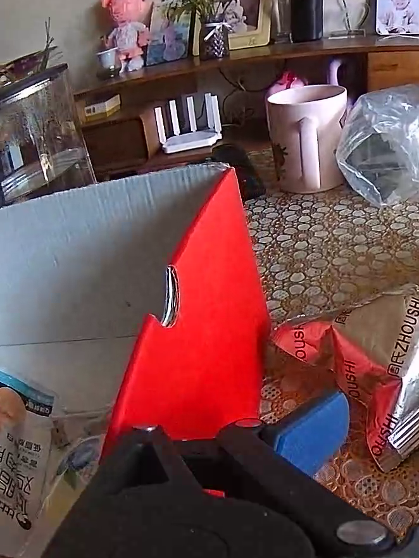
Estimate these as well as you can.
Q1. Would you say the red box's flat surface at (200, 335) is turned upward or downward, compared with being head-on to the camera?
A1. upward

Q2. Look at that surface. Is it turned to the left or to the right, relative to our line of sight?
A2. to the right

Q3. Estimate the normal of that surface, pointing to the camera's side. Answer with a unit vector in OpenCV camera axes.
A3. (0.93, -0.09, -0.37)

